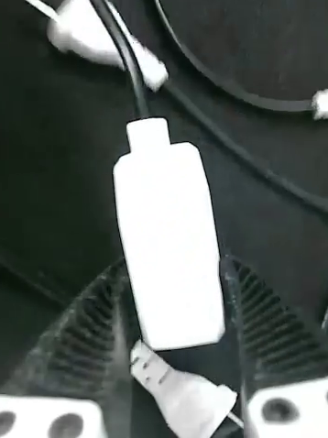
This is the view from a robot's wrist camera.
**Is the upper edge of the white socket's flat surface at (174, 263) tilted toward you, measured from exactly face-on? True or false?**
True

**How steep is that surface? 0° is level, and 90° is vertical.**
19°

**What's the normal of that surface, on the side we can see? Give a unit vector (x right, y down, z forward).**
[0.00, 0.18, -0.98]

